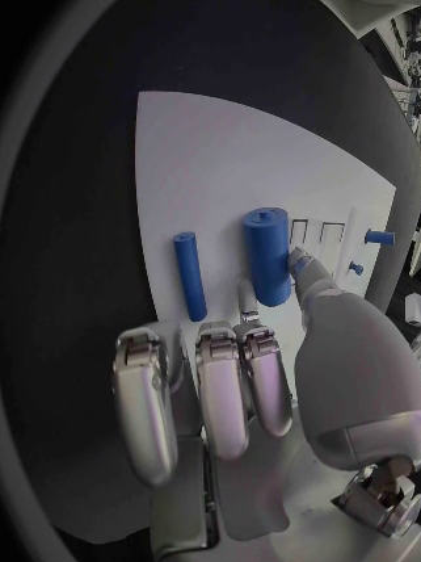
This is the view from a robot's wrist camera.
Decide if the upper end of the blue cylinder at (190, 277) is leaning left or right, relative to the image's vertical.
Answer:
left
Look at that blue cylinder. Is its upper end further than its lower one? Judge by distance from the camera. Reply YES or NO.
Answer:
NO
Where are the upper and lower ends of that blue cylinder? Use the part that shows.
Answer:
(183, 232) and (200, 320)
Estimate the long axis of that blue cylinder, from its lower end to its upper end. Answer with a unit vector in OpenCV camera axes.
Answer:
(-0.18, -0.88, -0.44)
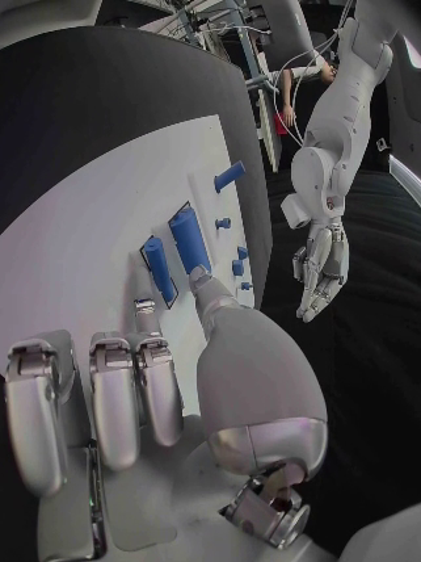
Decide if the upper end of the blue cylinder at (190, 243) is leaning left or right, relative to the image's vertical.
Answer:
left
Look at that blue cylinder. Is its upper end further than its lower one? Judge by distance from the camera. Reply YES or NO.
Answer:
NO
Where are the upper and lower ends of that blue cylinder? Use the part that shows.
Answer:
(179, 210) and (200, 275)
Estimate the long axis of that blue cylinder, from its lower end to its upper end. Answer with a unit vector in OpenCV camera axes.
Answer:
(-0.27, -0.80, -0.54)
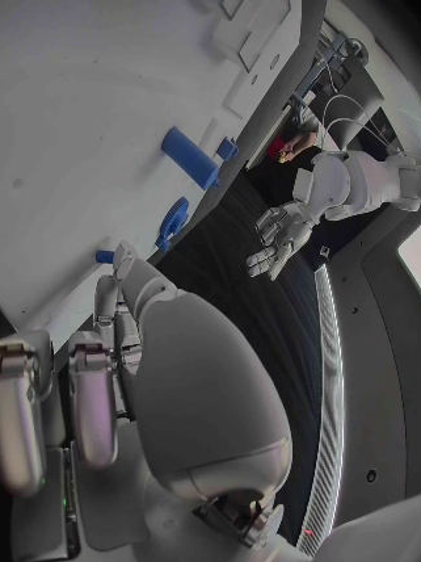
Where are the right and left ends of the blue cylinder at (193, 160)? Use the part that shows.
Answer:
(218, 185) and (166, 136)
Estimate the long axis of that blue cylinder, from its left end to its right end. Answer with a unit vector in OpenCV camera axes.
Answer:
(0.71, 0.70, 0.11)
